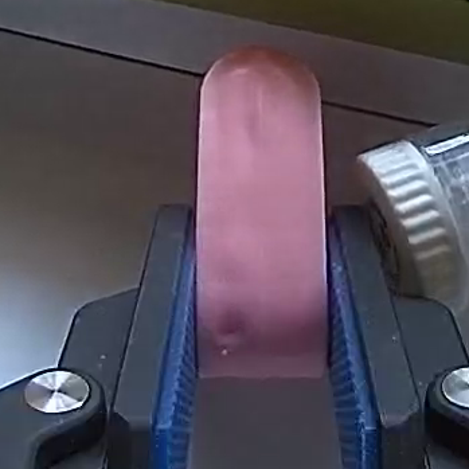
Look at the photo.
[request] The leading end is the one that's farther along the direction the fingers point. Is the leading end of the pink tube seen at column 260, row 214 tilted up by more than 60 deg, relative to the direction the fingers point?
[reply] no
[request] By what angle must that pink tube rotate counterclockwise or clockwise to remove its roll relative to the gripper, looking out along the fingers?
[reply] turn it counterclockwise by 2 deg
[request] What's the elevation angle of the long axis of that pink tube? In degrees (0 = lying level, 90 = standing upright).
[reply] 9 deg
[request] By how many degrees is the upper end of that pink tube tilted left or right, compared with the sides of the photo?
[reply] right by 1 deg
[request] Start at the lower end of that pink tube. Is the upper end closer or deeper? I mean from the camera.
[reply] deeper
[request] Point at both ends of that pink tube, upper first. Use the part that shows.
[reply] column 264, row 47 and column 257, row 381
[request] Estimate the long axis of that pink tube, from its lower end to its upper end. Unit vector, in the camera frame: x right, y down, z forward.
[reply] x=0.03, y=-0.97, z=0.23
